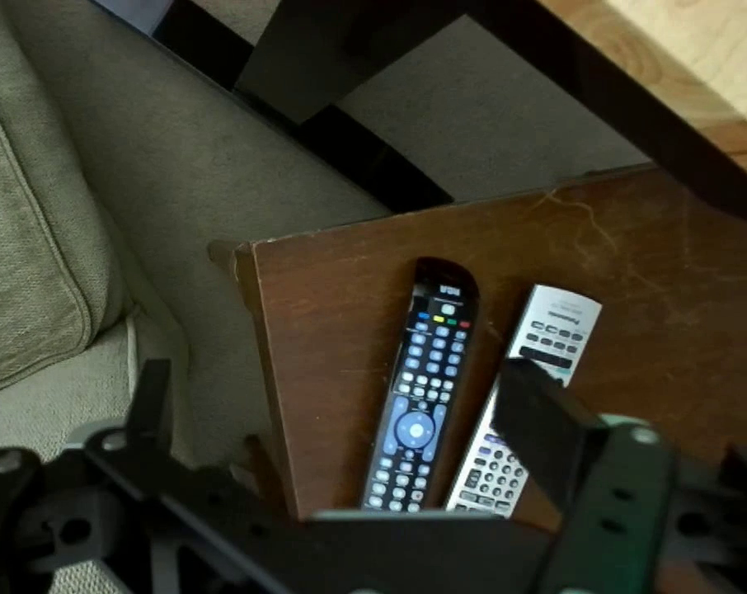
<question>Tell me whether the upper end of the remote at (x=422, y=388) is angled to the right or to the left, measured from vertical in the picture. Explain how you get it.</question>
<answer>Ends: upper (x=456, y=262); lower (x=387, y=517)
Result: right</answer>
